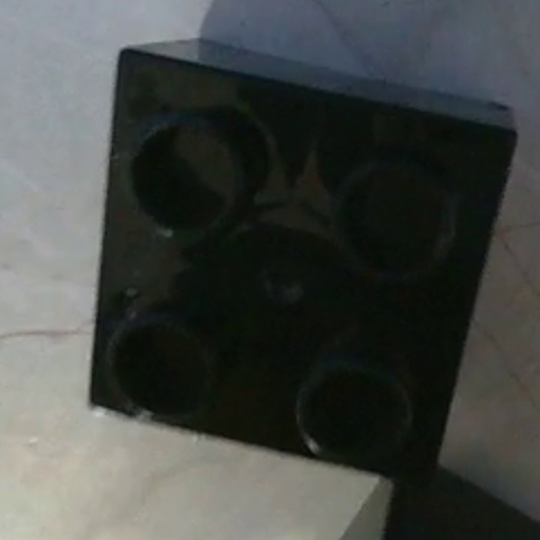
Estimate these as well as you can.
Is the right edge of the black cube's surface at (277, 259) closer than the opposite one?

yes

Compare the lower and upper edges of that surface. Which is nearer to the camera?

upper

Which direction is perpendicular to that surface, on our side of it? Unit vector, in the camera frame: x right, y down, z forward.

x=-0.20, y=0.24, z=-0.95

